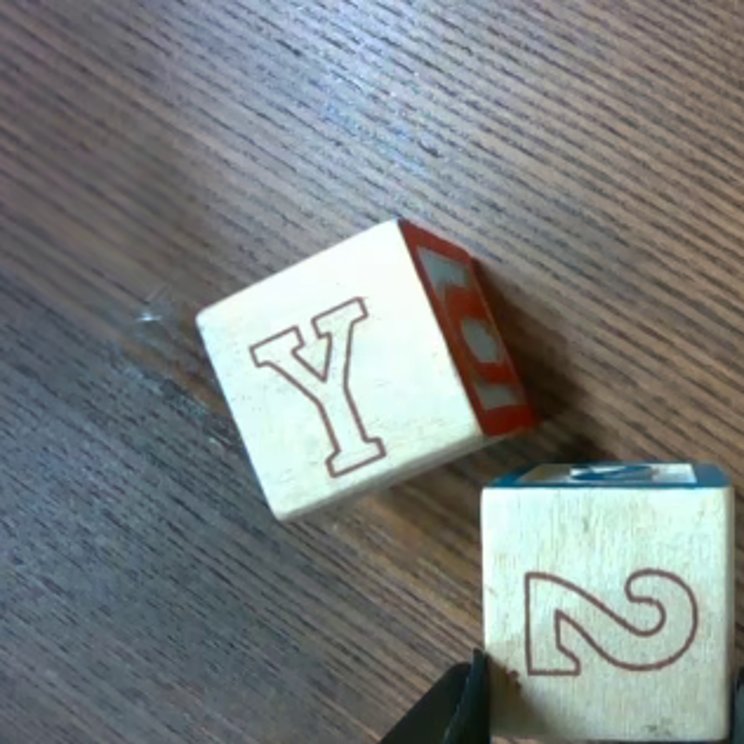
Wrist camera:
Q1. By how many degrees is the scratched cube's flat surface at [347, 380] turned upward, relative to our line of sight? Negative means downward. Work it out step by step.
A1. Normal (right, down, forward): [-0.43, -0.02, -0.90]
Result: 0

